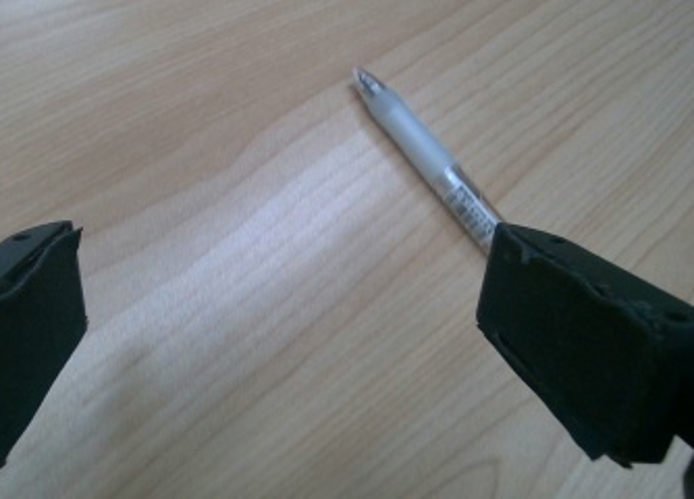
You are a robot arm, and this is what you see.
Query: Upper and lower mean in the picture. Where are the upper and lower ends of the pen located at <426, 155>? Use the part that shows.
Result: <354, 69> and <500, 243>
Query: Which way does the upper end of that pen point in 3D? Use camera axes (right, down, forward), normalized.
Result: x=-0.56, y=-0.81, z=0.20
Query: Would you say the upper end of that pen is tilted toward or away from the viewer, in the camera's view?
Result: away
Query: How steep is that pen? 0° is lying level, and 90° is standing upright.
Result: 1 degree
